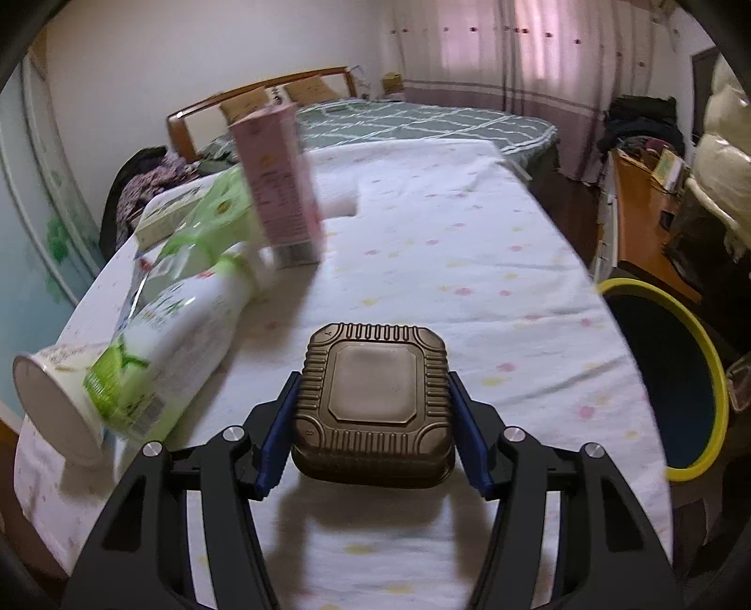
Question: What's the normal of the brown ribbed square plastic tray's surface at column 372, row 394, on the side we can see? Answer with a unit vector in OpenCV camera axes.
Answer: [-0.03, -0.70, -0.71]

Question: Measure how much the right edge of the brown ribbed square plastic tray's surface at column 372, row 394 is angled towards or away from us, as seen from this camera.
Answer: 3 deg towards.

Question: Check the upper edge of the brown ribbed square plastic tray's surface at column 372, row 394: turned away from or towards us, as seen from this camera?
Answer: Away.

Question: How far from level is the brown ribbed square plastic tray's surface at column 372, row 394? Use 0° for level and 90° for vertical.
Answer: 4 deg.

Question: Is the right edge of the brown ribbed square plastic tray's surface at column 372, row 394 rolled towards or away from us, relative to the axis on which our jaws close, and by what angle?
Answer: 3 deg towards.

